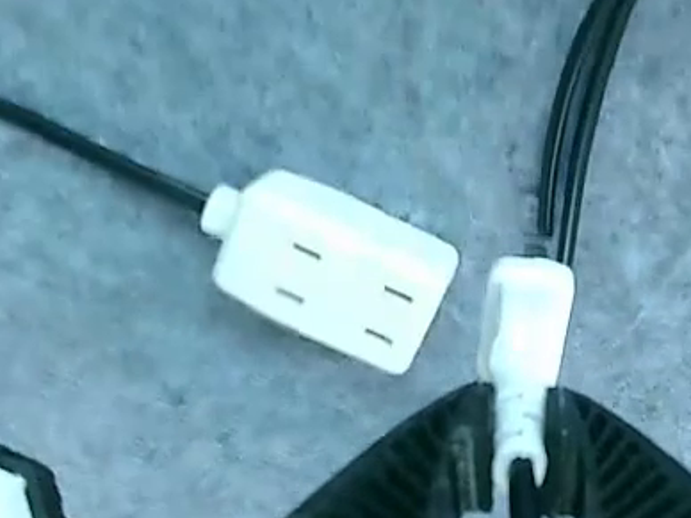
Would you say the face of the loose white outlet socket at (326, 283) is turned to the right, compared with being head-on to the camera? no
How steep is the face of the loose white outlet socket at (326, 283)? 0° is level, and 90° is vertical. 4 deg
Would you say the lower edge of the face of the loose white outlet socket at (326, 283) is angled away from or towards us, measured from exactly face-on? away
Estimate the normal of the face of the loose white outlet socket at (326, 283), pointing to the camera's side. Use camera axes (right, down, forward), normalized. (-0.33, 0.28, -0.90)
